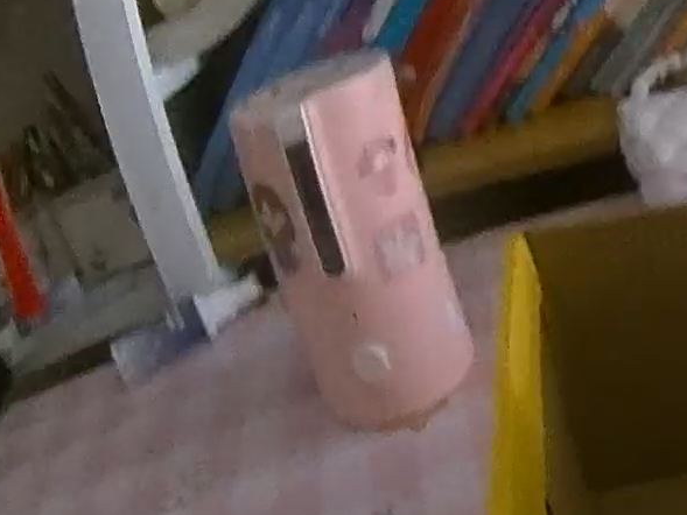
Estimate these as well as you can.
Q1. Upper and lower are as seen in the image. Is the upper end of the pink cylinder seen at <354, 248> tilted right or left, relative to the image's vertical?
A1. Left.

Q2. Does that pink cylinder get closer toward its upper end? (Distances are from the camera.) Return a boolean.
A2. True

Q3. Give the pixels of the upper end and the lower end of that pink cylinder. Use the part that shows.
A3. <310, 66> and <414, 426>

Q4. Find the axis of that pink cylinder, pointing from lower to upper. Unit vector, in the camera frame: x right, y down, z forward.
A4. (-0.30, -0.88, -0.36)

